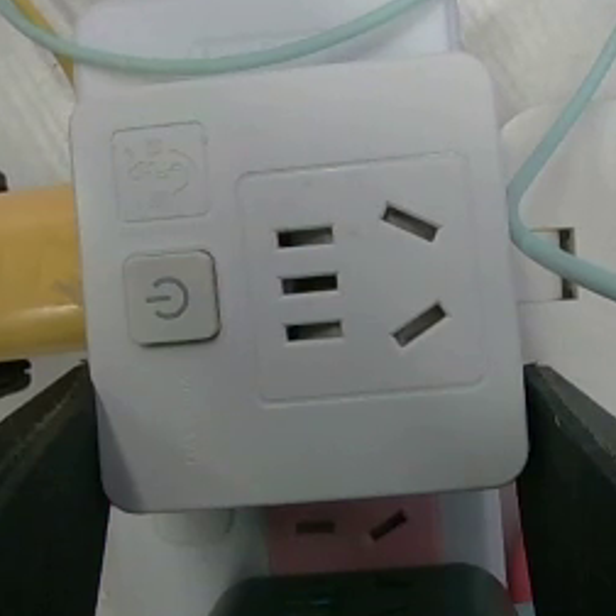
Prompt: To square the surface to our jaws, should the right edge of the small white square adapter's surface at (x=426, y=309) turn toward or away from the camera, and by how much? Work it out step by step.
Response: Normal (right, down, forward): x=-0.11, y=0.03, z=-0.99
Line between the fingertips: x=1.00, y=0.00, z=-0.02
Result: Turn it away from the camera by 5 deg.

